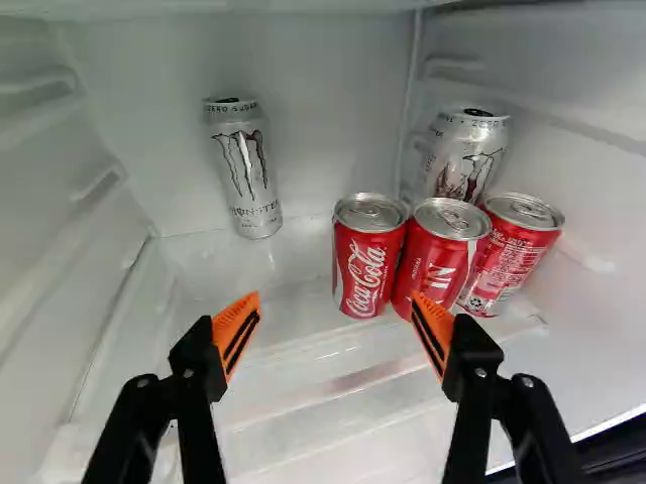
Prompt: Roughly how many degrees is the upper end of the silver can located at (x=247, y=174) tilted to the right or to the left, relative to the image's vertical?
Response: 13° to the left

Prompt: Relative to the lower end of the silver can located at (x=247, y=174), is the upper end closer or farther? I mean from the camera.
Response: closer

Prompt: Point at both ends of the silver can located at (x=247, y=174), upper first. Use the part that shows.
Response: (x=230, y=98) and (x=262, y=237)

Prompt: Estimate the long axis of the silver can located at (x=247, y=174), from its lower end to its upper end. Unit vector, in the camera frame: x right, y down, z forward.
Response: x=-0.01, y=-0.77, z=-0.64

